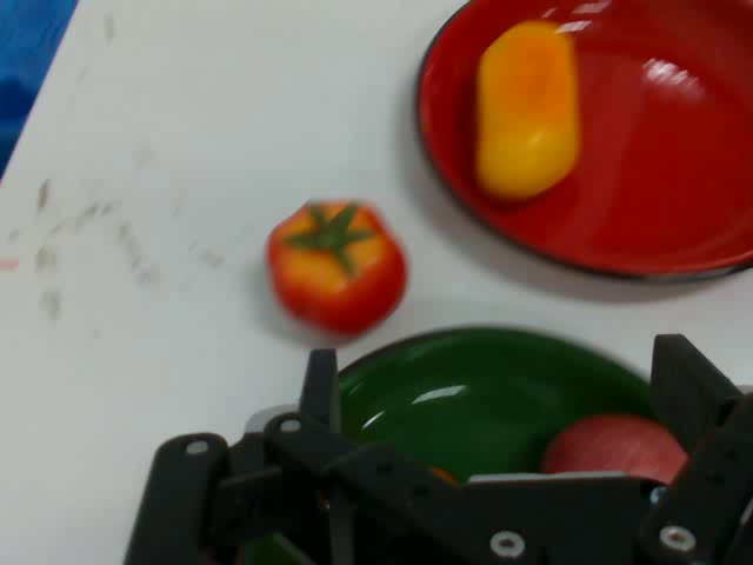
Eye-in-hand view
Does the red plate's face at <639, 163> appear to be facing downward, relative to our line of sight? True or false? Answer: False.
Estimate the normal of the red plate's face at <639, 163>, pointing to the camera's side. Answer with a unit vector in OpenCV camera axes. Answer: x=-0.04, y=-0.49, z=-0.87
